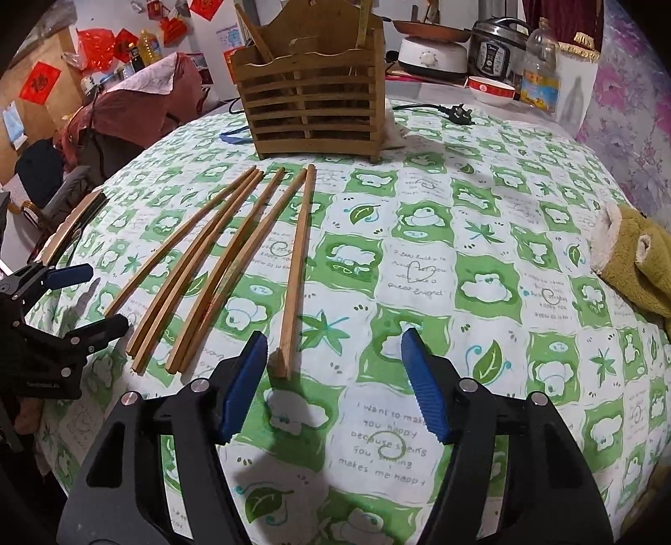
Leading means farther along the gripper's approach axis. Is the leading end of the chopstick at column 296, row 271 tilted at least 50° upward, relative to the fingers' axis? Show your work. Ends: upper column 313, row 164; lower column 283, row 377
Axis, lower to upper (right, down, forward): [0.01, -0.78, 0.63]
Fingers: [0.00, -0.27, 0.96]
Result: No.
